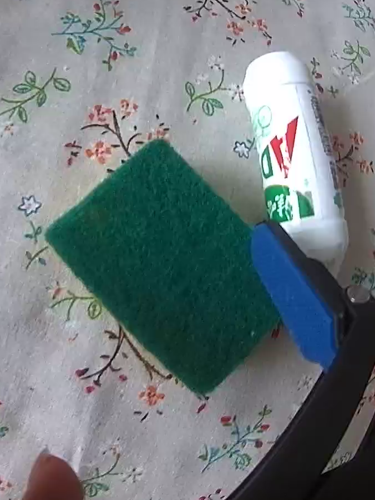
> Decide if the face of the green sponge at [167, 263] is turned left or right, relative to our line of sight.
right
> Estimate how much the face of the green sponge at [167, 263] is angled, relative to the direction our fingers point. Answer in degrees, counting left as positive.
-1
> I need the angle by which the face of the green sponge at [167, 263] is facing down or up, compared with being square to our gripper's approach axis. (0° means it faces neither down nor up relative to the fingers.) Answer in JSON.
{"direction": "up", "degrees": 40}
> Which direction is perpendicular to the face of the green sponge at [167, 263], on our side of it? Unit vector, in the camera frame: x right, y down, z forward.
(0.25, -0.07, -0.96)
